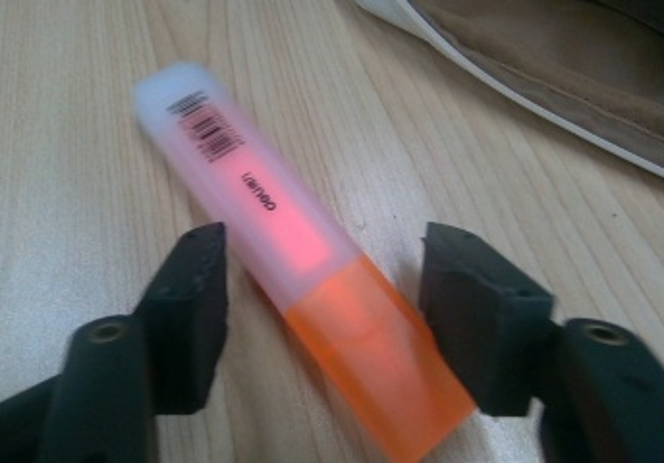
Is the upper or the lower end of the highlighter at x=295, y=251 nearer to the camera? Lower
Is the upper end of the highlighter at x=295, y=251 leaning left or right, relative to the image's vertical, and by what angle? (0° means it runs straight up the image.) Left by 38 deg
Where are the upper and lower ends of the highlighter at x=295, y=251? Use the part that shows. x=156, y=70 and x=443, y=442
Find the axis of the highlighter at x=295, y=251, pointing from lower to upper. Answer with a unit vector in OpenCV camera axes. [-0.61, -0.75, 0.25]
